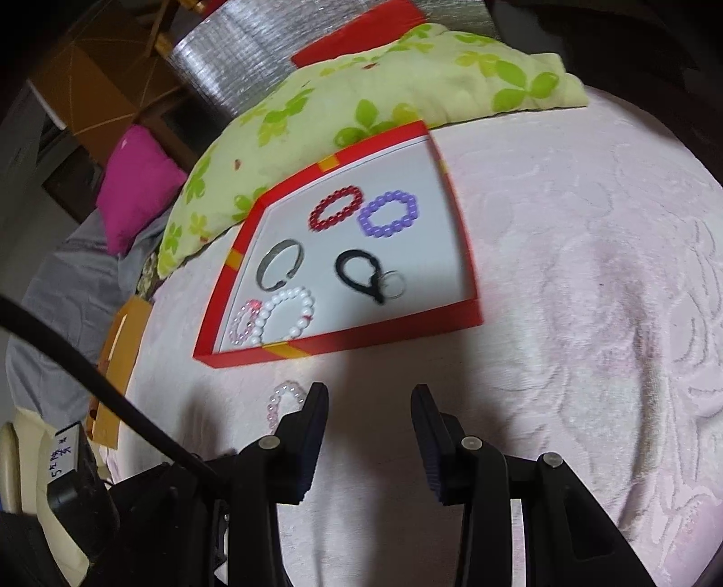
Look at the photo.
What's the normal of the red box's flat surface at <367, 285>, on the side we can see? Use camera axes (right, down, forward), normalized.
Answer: x=-0.45, y=-0.52, z=-0.73
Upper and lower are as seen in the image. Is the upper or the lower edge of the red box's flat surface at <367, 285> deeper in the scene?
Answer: upper
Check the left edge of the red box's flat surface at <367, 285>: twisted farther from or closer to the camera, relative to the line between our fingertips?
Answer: farther
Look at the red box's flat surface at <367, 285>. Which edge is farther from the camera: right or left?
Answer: left
